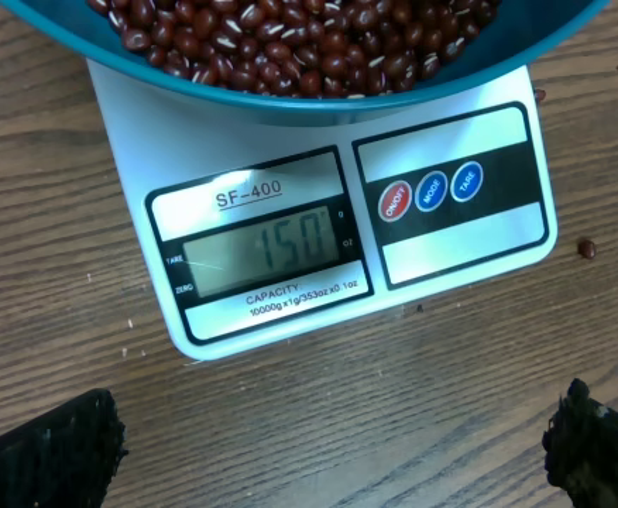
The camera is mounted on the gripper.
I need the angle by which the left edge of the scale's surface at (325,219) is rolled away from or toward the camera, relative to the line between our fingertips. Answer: 9 degrees toward the camera
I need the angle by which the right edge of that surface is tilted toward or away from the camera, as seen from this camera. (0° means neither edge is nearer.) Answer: 6 degrees away from the camera
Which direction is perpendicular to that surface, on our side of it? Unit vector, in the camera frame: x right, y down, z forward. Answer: x=0.08, y=0.10, z=-0.99
